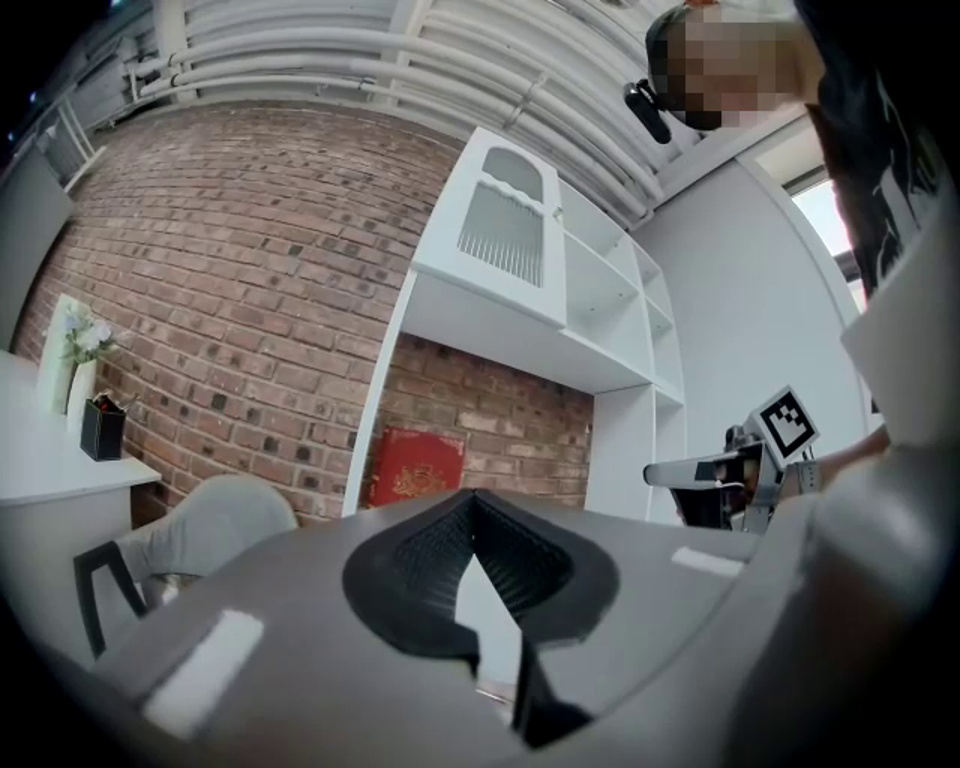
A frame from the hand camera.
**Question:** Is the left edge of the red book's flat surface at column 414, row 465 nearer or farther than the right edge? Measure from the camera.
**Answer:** nearer

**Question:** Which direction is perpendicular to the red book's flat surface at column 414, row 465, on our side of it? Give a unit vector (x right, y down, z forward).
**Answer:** [0.42, -0.15, -0.90]

